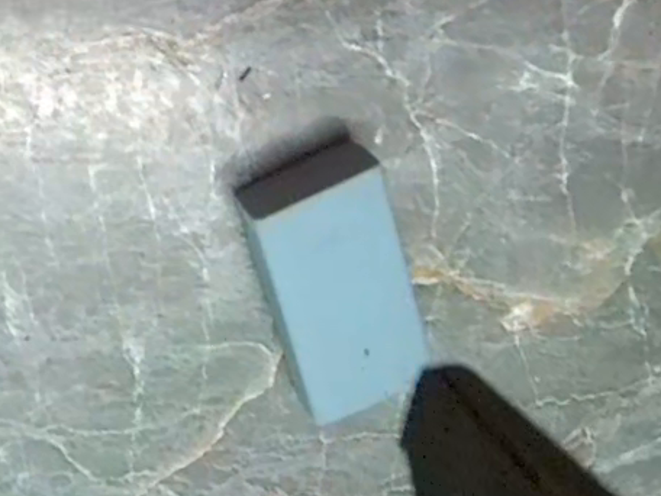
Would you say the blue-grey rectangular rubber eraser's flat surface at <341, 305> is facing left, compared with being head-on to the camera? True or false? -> false
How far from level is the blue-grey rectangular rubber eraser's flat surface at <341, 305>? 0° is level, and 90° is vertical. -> 2 degrees
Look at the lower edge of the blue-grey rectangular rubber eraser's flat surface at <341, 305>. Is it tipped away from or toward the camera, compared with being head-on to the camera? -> away
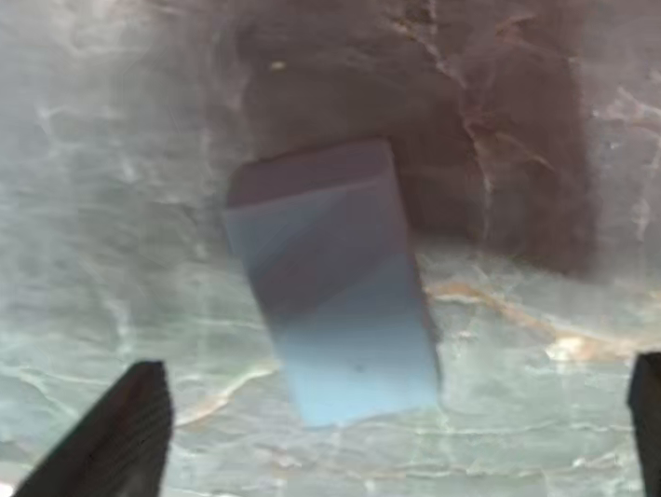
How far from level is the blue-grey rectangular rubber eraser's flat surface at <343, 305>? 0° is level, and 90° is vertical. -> 1 degree
